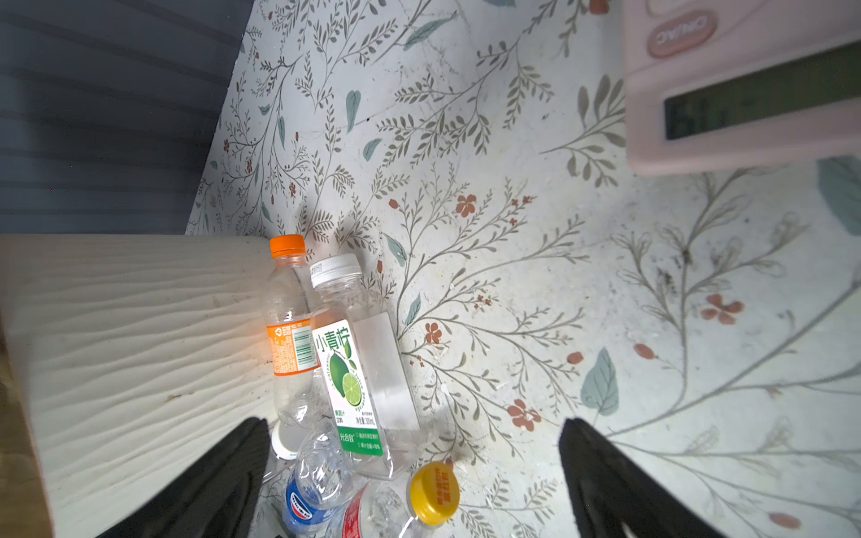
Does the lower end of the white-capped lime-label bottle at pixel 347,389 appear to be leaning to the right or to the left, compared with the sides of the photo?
Right.

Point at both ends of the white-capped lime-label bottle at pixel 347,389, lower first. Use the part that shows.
366,463 and 330,323

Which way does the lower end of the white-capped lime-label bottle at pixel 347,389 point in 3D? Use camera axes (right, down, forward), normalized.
x=0.30, y=0.95, z=-0.07

